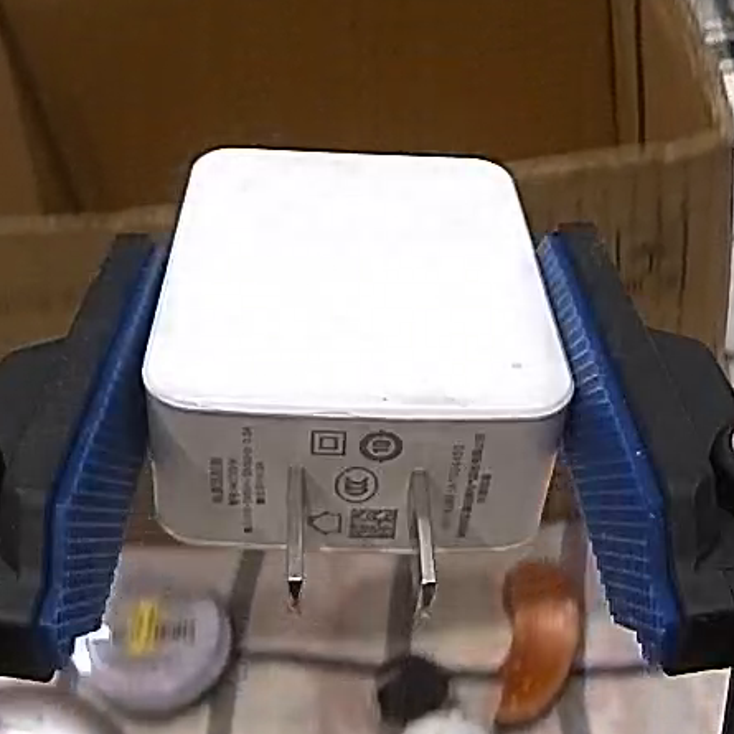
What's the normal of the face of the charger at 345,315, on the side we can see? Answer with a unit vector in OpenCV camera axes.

(0.04, -0.65, -0.76)

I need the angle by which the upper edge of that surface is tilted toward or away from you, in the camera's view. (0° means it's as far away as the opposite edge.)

away by 43 degrees

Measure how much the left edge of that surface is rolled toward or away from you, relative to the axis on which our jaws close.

toward by 1 degree

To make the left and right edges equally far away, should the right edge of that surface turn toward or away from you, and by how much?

turn it toward me by 2 degrees

